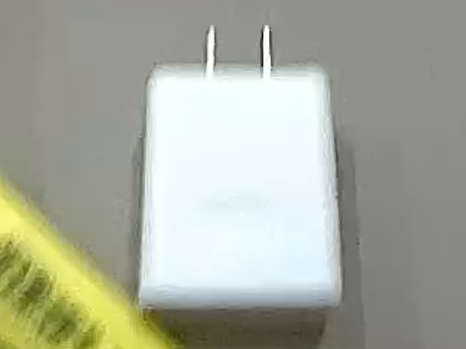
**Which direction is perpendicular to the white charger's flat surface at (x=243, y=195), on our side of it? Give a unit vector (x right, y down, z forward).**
(0.05, -0.36, -0.93)

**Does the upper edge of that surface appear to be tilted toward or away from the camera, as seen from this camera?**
away from the camera

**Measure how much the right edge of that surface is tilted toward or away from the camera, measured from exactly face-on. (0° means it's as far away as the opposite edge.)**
4° away from the camera

